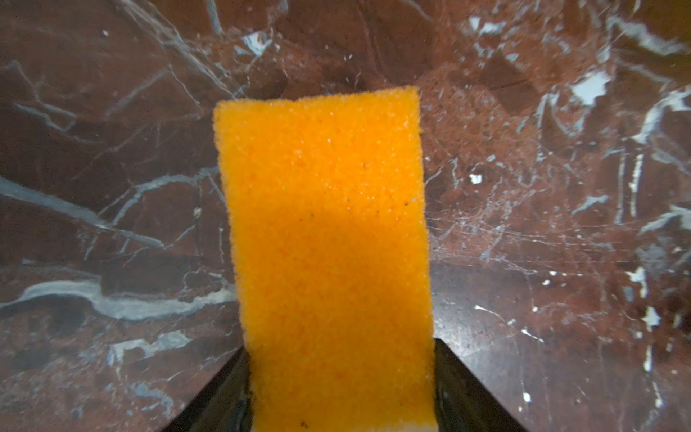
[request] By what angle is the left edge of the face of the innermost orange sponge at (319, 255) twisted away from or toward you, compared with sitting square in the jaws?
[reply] 5° toward.
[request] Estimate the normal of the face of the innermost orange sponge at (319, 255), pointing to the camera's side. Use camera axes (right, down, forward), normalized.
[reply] (0.11, 0.04, -0.99)
